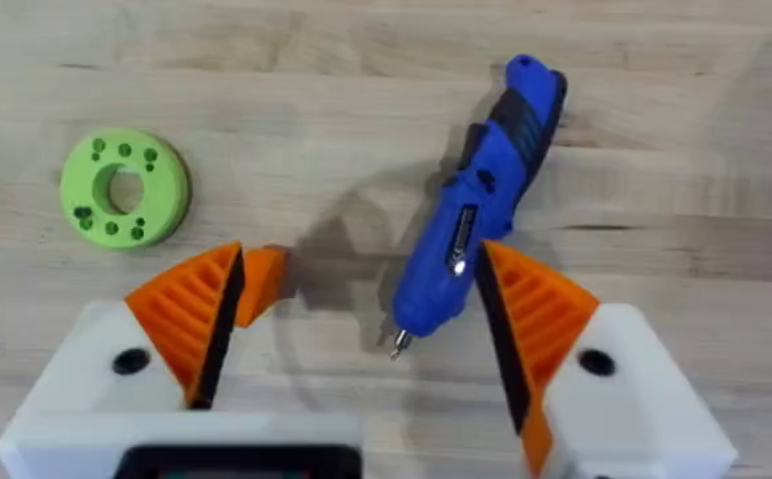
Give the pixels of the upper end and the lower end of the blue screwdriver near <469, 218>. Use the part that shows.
<554, 65> and <392, 358>
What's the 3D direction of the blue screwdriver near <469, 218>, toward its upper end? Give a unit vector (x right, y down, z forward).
x=0.48, y=-0.88, z=0.03
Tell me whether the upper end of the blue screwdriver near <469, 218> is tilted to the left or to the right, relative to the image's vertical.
Right
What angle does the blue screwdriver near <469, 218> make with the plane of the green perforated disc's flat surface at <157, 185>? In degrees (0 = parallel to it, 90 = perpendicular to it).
3°
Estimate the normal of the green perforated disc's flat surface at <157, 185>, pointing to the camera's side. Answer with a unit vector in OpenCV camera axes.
x=0.04, y=0.05, z=-1.00
